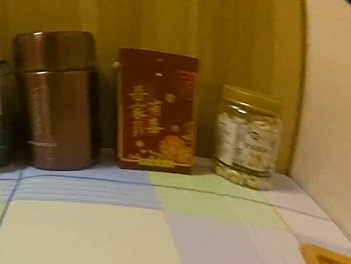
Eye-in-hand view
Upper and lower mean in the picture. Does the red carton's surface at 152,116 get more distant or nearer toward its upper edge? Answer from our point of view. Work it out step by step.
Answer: Normal (right, down, forward): x=0.25, y=0.22, z=-0.94
Result: Nearer
